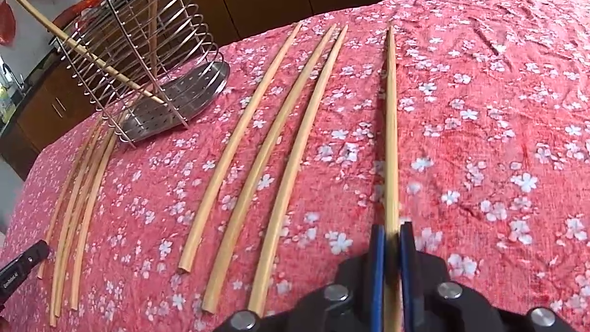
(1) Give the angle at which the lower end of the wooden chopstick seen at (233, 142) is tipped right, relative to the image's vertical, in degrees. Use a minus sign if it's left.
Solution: -25
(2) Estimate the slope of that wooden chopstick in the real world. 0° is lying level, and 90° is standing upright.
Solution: 0 deg
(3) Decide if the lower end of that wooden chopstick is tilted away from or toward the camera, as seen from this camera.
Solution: toward
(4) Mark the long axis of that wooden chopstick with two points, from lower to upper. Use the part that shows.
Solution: (184, 271) and (302, 22)
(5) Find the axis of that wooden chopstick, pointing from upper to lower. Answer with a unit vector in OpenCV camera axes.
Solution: (-0.25, 0.79, -0.56)
